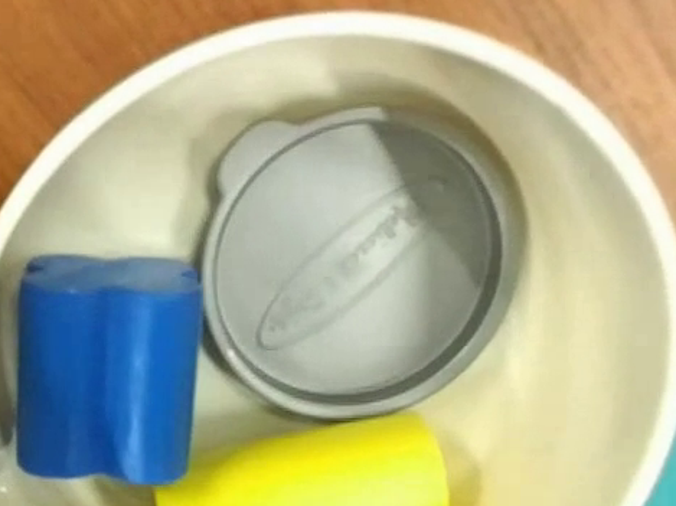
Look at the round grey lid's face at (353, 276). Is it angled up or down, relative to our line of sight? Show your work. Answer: Normal (right, down, forward): (0.19, 0.18, -0.97)
Result: down
